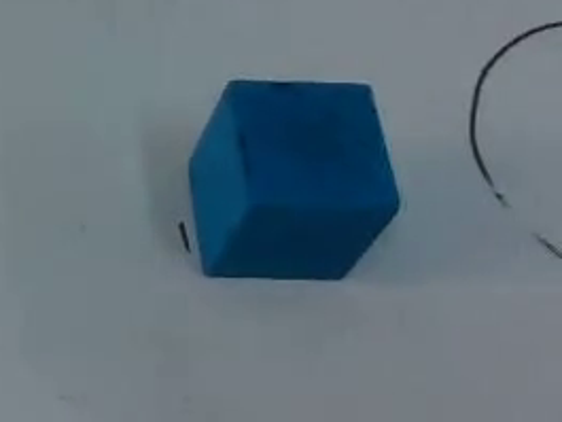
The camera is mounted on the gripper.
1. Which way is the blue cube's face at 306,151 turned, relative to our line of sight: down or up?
Up
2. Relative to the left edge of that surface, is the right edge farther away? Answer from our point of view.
Yes
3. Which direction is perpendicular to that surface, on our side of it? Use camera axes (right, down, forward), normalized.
(0.29, -0.53, -0.80)
